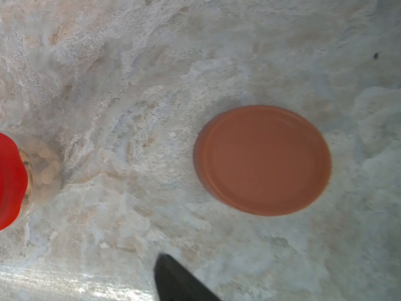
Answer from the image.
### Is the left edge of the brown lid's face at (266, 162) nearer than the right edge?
yes

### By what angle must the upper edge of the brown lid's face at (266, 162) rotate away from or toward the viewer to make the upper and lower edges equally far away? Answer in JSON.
{"turn": "away", "degrees": 2}

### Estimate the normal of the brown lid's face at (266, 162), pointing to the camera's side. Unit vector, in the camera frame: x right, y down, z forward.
[0.22, 0.01, -0.98]

